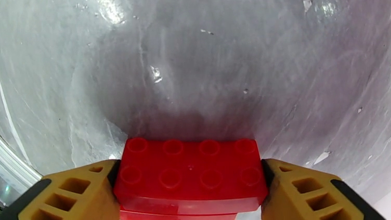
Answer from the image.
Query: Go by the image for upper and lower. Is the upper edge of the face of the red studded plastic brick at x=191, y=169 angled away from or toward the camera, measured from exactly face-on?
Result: away
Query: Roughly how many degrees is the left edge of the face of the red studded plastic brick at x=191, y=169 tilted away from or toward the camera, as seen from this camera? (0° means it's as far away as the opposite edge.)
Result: toward by 2°
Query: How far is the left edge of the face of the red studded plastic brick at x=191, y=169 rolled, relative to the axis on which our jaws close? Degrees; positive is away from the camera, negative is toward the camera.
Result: -2
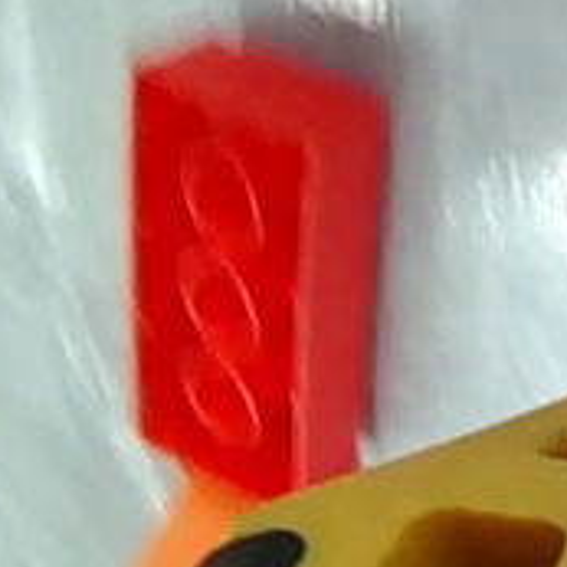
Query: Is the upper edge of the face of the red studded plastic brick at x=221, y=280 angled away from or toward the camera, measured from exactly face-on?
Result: toward
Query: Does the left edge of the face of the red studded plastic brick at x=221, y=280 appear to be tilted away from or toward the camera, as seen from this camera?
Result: away
